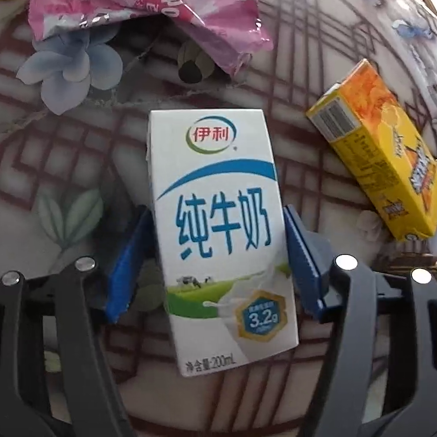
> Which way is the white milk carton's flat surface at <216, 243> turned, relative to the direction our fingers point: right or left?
Right
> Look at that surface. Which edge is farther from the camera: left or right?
Right
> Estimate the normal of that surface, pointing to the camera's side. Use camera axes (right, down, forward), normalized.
(0.24, -0.03, -0.97)
